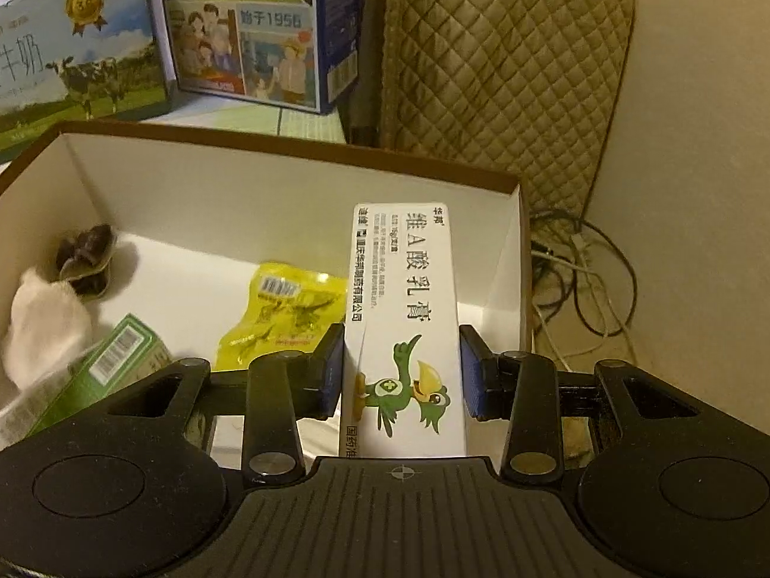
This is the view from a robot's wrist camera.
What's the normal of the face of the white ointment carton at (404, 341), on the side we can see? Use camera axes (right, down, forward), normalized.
(-0.04, -0.55, -0.84)
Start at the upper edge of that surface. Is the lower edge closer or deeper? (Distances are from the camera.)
Closer.
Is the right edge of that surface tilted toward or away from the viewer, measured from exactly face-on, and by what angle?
0°.
